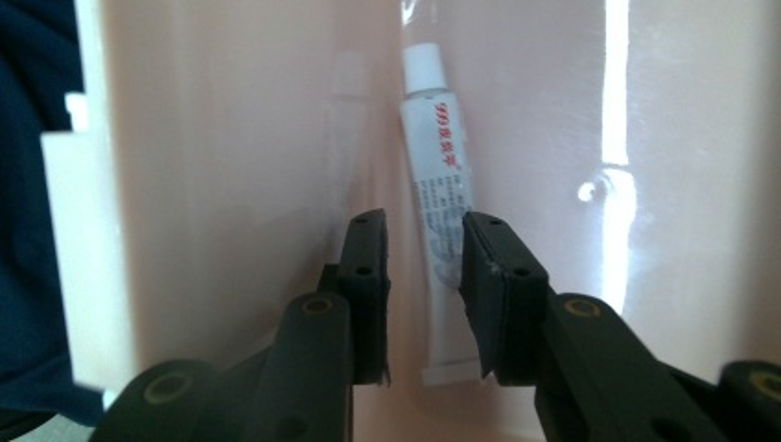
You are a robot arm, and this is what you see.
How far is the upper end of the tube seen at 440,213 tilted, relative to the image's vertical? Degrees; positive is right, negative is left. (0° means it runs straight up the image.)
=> -4
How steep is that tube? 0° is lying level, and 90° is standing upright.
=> 1°
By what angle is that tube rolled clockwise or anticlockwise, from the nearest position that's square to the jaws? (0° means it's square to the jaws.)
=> 5° anticlockwise
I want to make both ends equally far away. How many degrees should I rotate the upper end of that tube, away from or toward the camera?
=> turn it 7° away from the camera
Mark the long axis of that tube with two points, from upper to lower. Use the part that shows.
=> 427,42 and 452,383
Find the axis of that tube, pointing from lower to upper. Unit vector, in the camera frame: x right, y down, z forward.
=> [-0.09, -0.99, -0.12]
